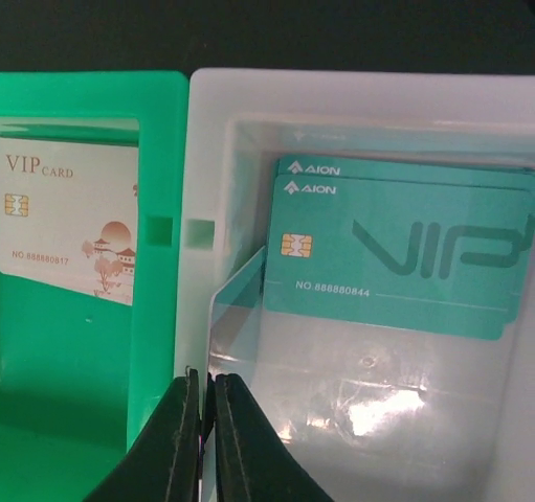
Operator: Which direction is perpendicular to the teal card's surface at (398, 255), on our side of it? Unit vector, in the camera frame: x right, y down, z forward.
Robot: x=-0.05, y=0.14, z=-0.99
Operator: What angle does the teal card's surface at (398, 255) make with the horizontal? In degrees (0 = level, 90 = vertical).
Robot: 1 degree
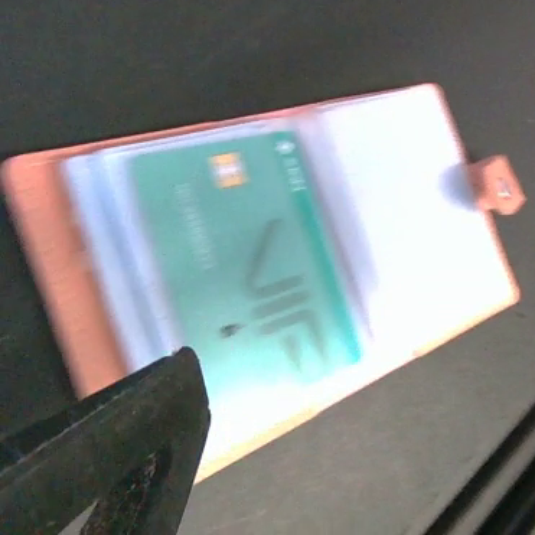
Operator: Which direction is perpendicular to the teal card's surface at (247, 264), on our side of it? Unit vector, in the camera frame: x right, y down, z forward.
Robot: x=0.32, y=-0.11, z=-0.94
